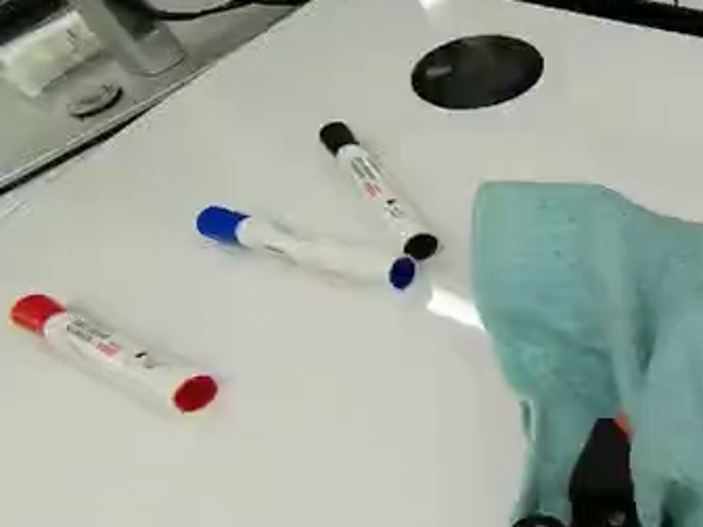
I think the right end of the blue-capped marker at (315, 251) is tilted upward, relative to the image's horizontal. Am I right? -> no
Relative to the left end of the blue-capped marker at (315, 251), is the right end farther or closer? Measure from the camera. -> closer
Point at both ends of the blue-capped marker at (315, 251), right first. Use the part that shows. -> (414, 277) and (196, 219)
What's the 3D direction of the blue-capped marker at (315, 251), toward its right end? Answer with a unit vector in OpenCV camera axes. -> x=0.70, y=0.20, z=-0.69
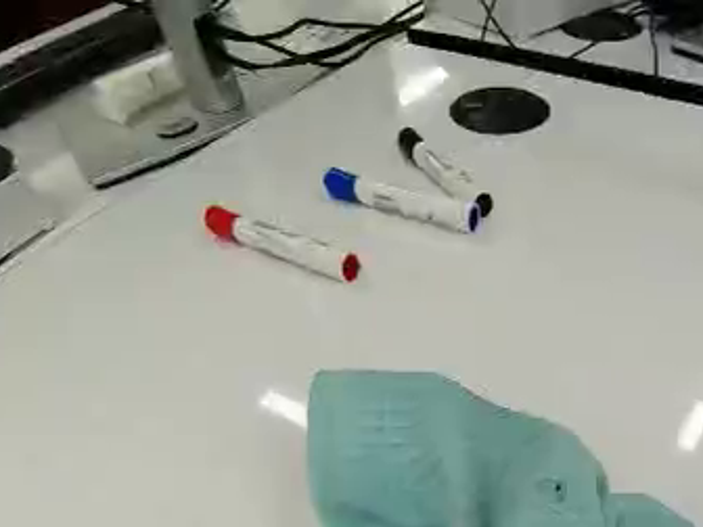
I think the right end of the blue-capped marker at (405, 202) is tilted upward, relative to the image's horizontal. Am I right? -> no
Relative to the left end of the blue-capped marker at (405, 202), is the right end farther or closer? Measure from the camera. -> closer
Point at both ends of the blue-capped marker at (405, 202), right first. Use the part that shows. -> (480, 221) and (325, 182)
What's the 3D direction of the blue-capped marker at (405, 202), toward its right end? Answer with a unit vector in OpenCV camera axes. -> x=0.79, y=0.16, z=-0.60
